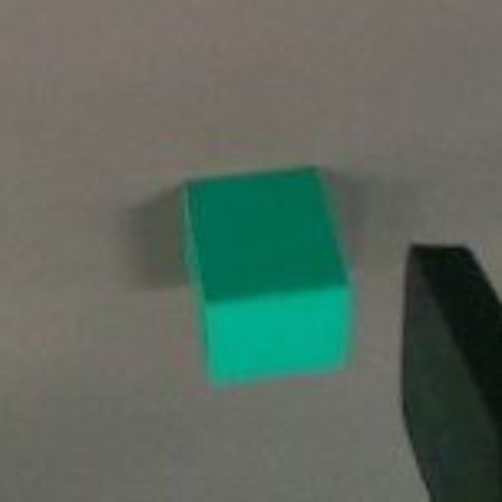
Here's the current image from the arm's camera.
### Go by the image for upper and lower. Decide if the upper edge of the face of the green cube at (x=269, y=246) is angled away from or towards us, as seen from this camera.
away

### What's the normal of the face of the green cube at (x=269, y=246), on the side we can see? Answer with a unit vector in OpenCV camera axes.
[-0.01, -0.56, -0.83]

